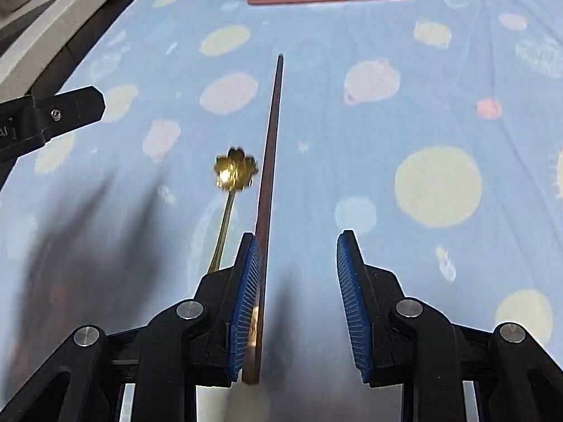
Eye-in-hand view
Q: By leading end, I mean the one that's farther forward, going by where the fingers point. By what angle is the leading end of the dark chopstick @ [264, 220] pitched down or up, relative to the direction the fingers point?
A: up by 39°
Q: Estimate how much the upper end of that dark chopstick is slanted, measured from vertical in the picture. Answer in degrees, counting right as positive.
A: 4
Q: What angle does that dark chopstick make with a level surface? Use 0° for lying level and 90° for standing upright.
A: 1°
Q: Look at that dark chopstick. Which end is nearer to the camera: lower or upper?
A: lower
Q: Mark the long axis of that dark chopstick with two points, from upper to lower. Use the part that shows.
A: [279, 54] and [254, 384]
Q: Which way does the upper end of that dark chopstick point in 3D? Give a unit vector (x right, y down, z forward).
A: (0.05, -0.88, 0.47)
